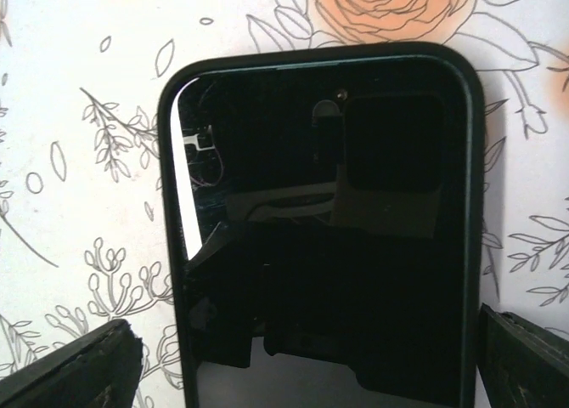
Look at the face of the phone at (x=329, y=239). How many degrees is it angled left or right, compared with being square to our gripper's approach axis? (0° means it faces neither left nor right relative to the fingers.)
8 degrees left
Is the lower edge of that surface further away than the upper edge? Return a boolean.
true
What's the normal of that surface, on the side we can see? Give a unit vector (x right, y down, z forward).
x=-0.22, y=0.16, z=-0.96
